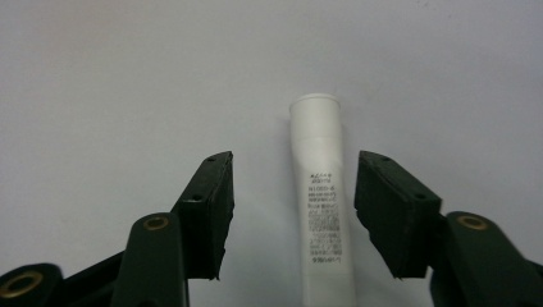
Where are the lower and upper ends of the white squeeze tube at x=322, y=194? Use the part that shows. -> x=332, y=306 and x=314, y=94
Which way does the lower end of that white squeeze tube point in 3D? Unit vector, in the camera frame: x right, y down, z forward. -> (0.03, 0.94, -0.33)
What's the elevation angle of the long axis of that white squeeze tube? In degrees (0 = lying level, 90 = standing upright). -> 0°
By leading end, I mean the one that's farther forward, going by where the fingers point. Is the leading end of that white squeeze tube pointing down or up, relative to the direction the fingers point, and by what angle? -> 53° up
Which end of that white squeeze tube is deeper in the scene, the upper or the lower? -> the upper end
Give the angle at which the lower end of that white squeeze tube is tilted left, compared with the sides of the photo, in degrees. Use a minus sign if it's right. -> -5
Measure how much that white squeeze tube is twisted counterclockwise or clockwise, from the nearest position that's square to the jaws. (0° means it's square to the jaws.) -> 2° counterclockwise
